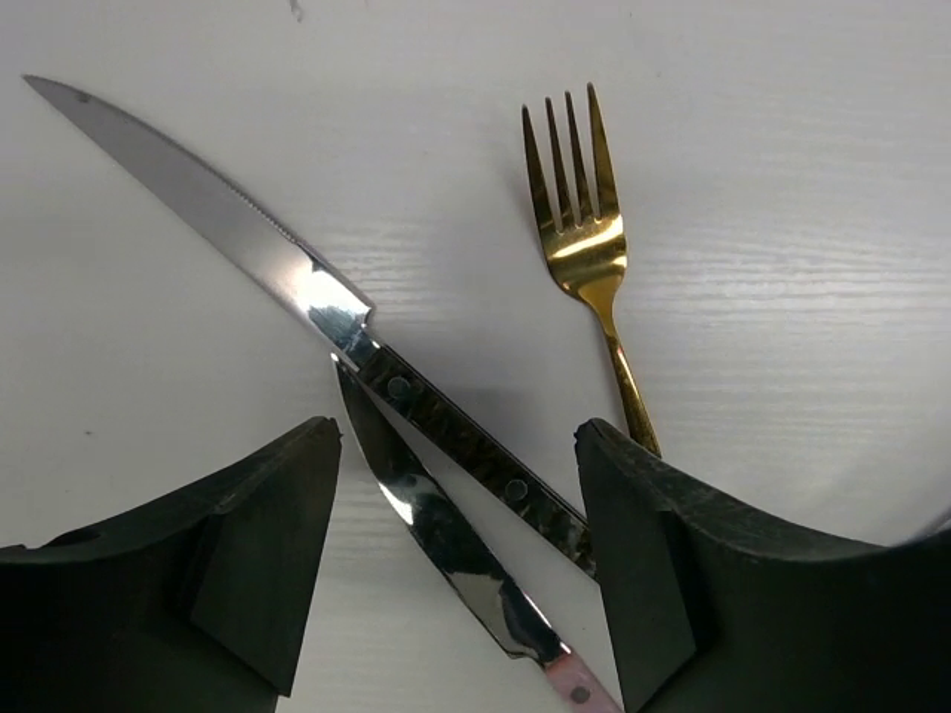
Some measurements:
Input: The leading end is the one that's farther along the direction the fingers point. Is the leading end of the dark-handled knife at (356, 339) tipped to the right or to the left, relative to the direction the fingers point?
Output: Left
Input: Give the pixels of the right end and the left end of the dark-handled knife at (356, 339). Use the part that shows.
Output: (603, 566) and (48, 56)
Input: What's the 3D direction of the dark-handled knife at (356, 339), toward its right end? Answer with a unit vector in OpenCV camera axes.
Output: [0.73, 0.68, 0.06]
